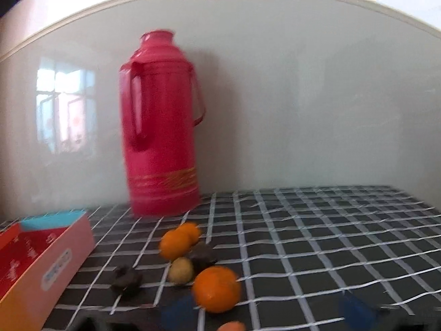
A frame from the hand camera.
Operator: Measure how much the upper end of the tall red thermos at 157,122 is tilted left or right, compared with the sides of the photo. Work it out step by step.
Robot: Ends: upper 160,29; lower 165,217
Result: left by 2°
